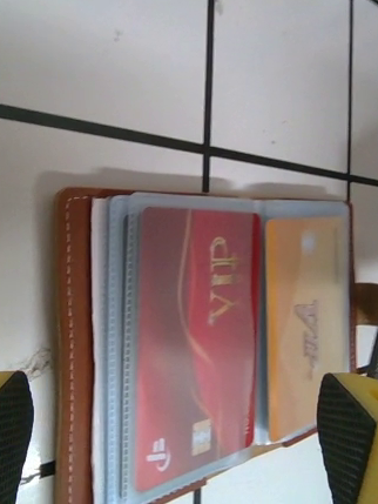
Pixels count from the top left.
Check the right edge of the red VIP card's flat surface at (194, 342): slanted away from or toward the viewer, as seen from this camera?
Away.
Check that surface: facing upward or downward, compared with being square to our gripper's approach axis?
Up.
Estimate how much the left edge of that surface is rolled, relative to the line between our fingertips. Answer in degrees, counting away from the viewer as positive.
-38
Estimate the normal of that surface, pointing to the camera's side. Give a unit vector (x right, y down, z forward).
[0.65, 0.05, -0.76]
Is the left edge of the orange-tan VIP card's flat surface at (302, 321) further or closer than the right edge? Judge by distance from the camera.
Closer.
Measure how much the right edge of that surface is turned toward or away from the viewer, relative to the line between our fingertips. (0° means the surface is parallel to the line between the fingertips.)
Away by 40 degrees.
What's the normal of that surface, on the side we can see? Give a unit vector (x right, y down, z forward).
[0.67, 0.05, -0.74]
